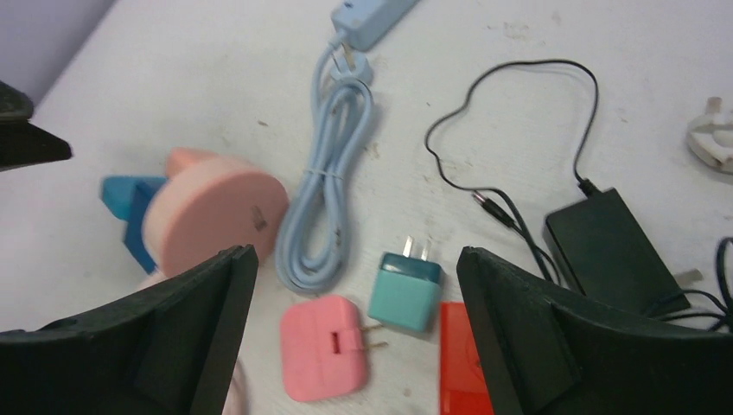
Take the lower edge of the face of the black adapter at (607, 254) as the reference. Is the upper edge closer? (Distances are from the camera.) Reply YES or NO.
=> NO
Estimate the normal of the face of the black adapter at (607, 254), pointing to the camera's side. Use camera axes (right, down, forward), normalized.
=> x=-0.35, y=-0.36, z=-0.87
